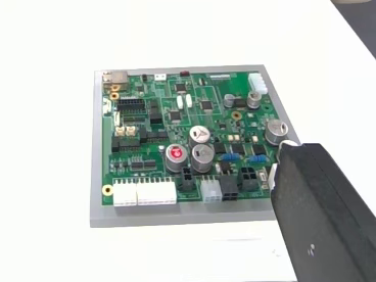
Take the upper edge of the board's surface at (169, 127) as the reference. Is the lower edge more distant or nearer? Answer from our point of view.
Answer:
Nearer
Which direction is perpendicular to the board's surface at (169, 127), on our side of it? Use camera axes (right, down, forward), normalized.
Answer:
(0.11, -0.59, -0.80)
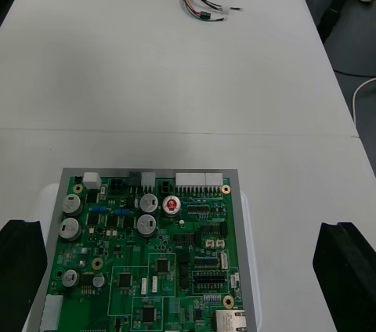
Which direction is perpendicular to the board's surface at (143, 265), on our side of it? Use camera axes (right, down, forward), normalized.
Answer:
(0.05, -0.36, -0.93)
